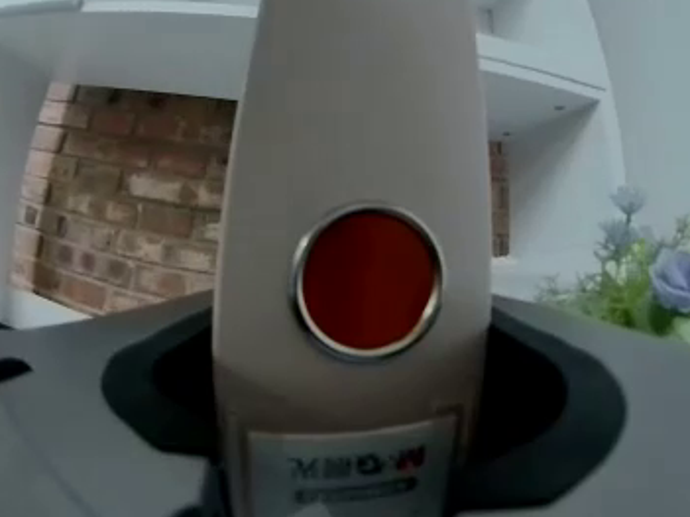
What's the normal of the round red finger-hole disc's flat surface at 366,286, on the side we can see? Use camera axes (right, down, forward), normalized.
x=0.17, y=0.20, z=-0.96
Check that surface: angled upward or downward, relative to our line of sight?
Downward.
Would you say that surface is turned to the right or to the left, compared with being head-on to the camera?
To the right.
